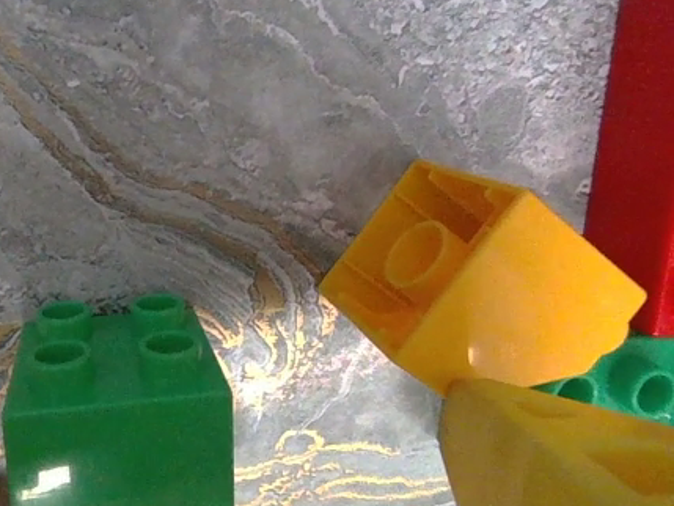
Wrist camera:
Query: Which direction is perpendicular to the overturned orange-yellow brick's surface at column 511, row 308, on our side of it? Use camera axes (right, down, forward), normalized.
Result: x=0.34, y=0.24, z=-0.91
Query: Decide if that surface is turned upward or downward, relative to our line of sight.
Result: Down.
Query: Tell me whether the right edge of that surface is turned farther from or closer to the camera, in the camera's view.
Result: Farther.
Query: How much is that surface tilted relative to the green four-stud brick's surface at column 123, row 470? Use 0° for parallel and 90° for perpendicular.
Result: 2°.
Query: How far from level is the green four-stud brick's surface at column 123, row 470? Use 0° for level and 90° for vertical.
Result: 2°.
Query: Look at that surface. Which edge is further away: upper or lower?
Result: Lower.
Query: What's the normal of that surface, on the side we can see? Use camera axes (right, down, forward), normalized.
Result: x=0.38, y=0.24, z=-0.89
